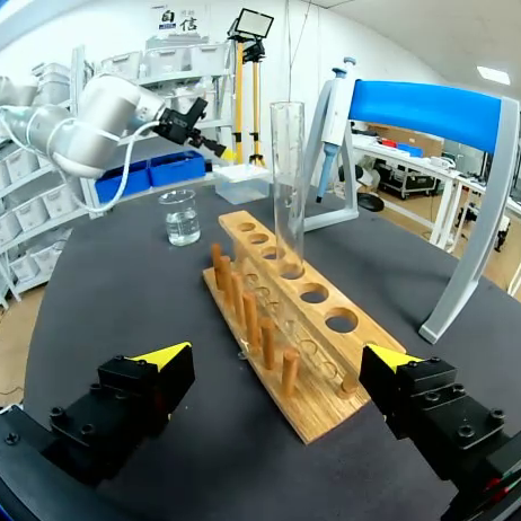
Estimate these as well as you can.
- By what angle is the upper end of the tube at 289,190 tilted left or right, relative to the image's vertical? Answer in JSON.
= {"direction": "left", "degrees": 3}
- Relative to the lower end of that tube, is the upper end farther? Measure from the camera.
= Nope
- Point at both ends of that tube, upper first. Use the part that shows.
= 284,101 and 293,279
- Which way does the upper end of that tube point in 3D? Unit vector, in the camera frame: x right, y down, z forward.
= x=-0.11, y=-0.80, z=-0.59
